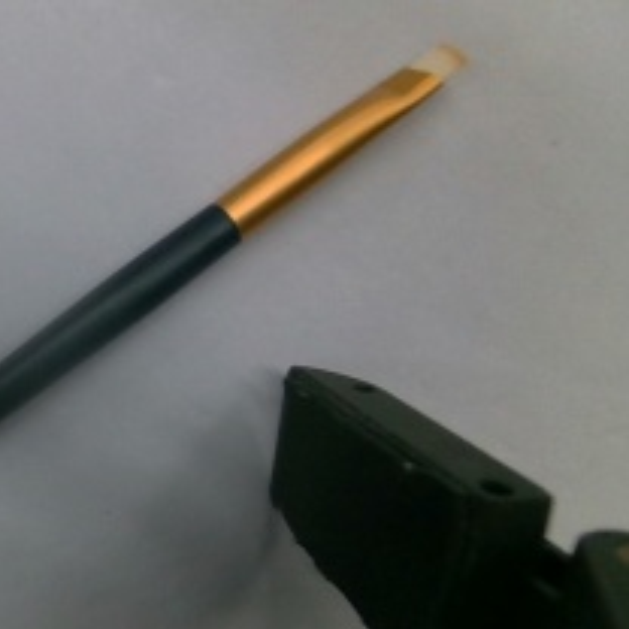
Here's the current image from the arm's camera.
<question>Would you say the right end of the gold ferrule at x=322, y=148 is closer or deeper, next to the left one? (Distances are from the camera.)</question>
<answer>deeper</answer>
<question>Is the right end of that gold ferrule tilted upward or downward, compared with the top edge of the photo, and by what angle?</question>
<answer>up by 36°</answer>
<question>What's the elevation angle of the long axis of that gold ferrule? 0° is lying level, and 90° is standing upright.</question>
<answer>1°</answer>
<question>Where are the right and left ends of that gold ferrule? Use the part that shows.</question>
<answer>x=433, y=68 and x=228, y=216</answer>
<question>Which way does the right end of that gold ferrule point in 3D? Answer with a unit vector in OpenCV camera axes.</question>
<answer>x=0.74, y=-0.58, z=0.35</answer>
